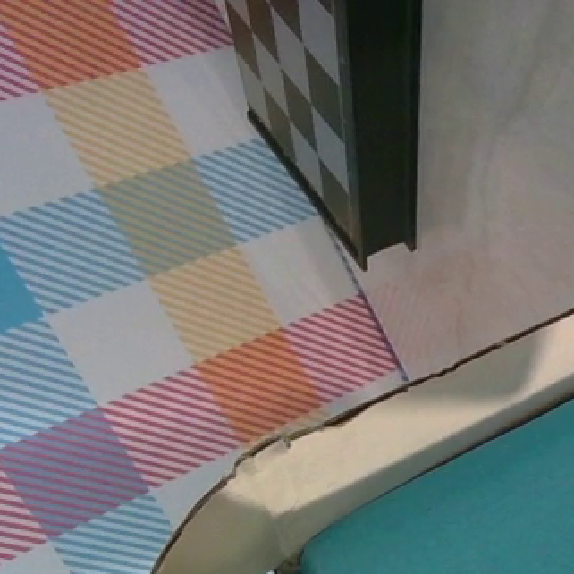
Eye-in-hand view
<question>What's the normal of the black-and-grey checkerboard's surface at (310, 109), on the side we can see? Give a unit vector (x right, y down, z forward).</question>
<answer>(-0.89, 0.40, -0.20)</answer>
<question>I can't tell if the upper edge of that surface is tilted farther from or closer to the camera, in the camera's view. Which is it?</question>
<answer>Closer to the camera.</answer>
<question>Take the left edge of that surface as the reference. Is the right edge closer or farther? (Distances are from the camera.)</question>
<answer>Closer.</answer>
